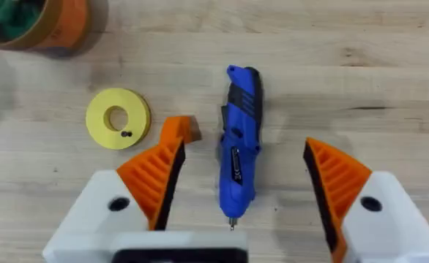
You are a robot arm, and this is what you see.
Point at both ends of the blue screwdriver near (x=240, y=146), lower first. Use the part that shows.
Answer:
(x=233, y=230) and (x=247, y=66)
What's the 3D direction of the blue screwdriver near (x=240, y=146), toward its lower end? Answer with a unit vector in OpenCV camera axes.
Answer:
x=-0.08, y=1.00, z=0.00
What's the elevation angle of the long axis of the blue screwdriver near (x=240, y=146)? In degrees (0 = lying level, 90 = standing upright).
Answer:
3 degrees.
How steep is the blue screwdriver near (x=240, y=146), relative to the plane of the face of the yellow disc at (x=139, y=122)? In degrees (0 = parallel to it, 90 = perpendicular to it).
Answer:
4 degrees.
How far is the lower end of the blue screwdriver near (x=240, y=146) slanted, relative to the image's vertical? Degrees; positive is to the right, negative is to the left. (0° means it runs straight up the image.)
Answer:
-5
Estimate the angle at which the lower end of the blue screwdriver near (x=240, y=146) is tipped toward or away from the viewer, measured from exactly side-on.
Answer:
Away from the viewer by 3 degrees.
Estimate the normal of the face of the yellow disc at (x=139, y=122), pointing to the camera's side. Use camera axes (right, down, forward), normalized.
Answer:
x=-0.15, y=0.05, z=-0.99
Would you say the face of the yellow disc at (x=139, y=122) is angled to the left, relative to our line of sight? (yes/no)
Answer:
Yes.
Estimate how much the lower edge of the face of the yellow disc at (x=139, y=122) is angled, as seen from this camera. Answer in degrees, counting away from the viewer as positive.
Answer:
1
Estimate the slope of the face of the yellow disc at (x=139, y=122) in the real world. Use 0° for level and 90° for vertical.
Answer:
1 degree.
